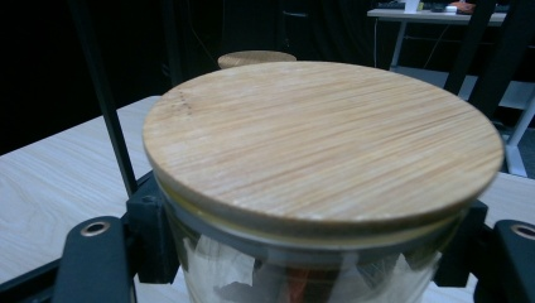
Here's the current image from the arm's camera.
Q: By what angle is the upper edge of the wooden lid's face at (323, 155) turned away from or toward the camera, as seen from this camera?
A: away from the camera by 55 degrees
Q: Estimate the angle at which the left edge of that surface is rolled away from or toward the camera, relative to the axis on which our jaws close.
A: toward the camera by 1 degree
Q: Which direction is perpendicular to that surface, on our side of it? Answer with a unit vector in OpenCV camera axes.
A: (0.02, -0.82, -0.57)
